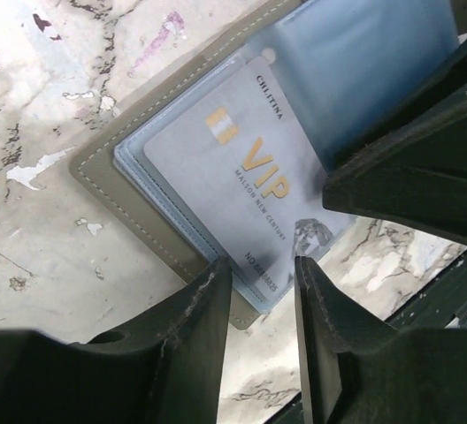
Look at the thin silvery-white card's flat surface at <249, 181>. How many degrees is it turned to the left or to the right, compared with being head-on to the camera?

to the right by 27 degrees

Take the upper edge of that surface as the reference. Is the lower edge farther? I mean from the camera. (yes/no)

yes

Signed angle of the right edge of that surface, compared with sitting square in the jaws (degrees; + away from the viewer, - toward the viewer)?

31

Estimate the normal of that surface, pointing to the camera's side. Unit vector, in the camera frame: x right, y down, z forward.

(0.41, 0.28, -0.87)

